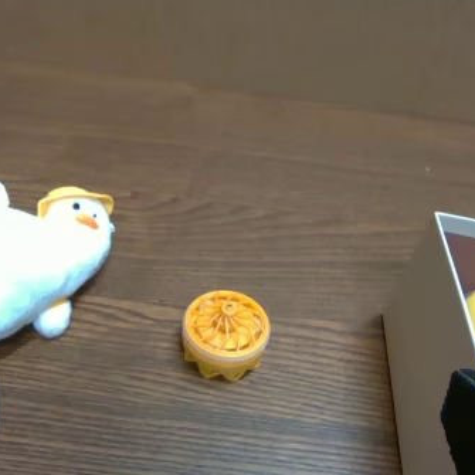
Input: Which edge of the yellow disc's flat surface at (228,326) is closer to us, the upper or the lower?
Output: The lower edge.
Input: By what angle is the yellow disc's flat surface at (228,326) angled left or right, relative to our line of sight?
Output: Right by 10°.
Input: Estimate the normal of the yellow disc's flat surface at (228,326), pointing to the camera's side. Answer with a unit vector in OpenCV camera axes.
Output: (0.14, -0.77, -0.63)
